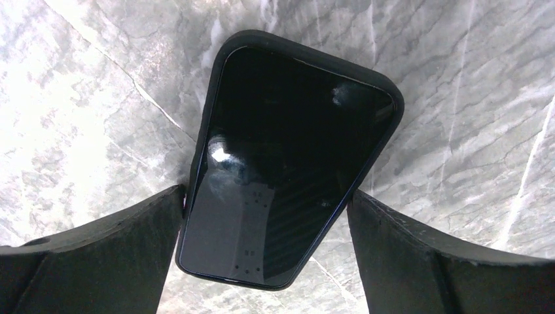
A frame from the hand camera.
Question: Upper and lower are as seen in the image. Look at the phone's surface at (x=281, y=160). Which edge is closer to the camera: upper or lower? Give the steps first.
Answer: Normal (right, down, forward): x=0.00, y=0.56, z=-0.83
Result: upper

